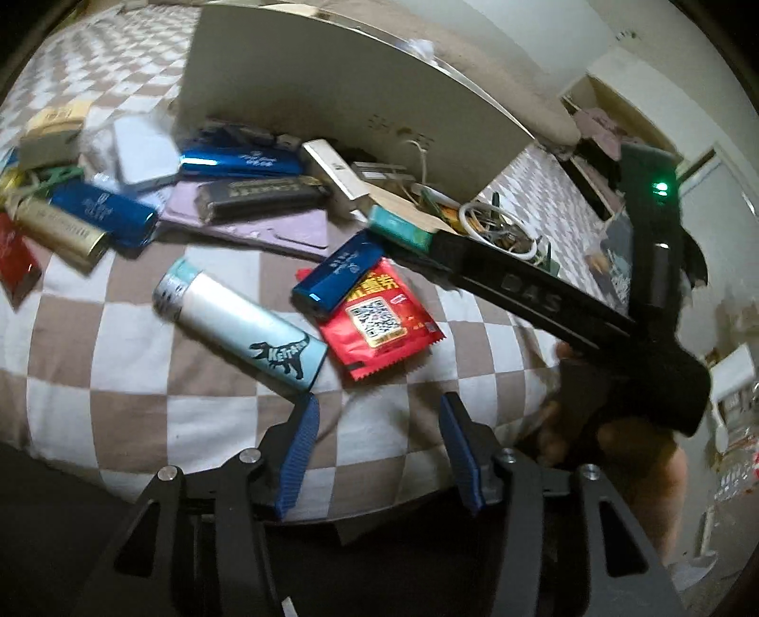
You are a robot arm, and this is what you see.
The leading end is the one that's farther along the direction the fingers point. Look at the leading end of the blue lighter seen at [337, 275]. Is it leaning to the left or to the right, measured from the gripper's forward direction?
right
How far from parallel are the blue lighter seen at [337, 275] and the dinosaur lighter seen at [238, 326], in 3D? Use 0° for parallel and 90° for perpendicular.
80 degrees
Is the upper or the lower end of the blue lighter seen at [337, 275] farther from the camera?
upper
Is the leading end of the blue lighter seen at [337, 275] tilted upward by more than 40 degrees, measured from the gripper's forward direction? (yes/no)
no
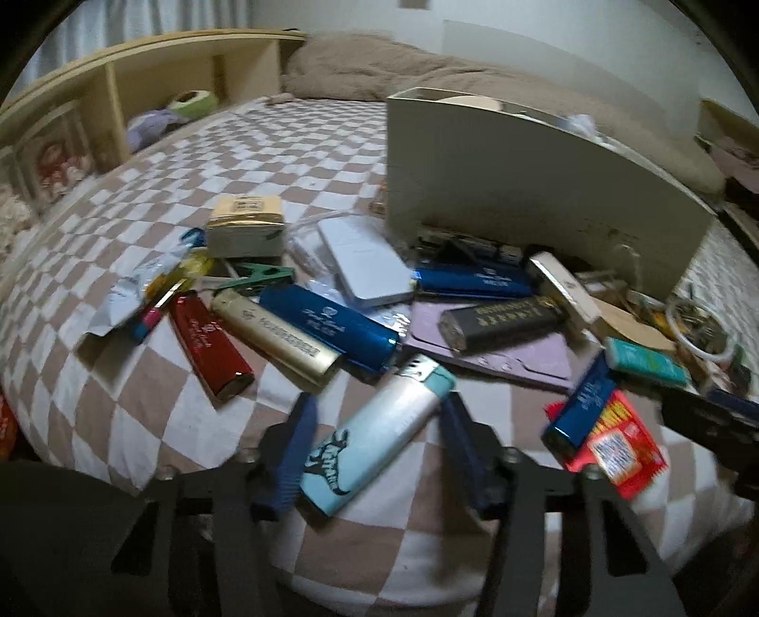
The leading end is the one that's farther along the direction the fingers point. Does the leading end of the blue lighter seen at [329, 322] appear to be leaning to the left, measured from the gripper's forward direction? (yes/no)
yes
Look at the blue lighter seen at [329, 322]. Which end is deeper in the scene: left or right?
left
